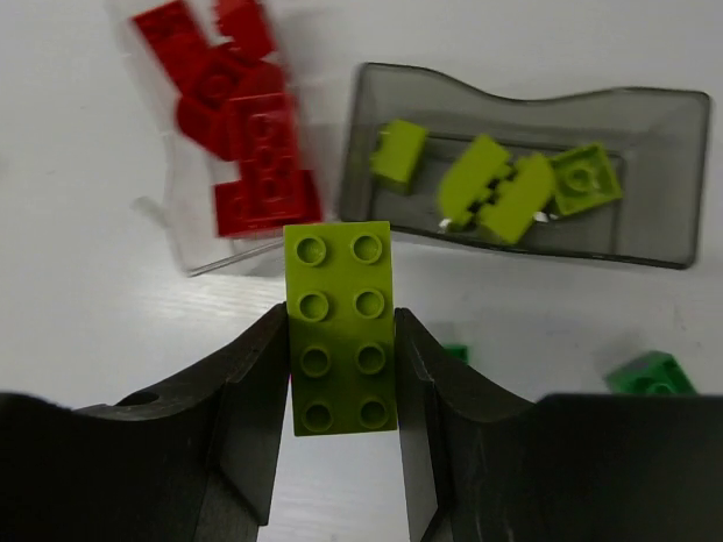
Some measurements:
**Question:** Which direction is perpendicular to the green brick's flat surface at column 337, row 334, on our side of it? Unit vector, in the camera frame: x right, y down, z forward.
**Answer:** (0.02, 0.02, -1.00)

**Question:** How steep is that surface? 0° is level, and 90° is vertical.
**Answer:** 9 degrees.

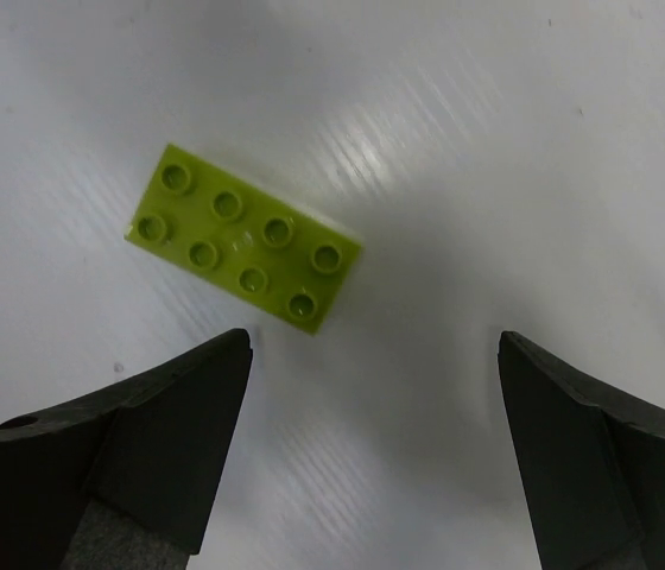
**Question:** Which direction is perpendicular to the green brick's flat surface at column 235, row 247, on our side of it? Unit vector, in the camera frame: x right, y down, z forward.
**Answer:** (-0.05, 0.11, -0.99)

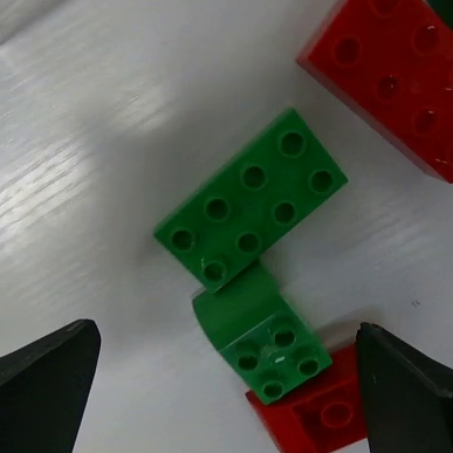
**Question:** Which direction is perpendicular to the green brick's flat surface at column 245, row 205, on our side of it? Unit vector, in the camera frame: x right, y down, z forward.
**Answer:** (0.06, 0.28, -0.96)

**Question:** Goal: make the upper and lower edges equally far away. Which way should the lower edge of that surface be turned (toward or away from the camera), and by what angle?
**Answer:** Turn it toward the camera by 14 degrees.

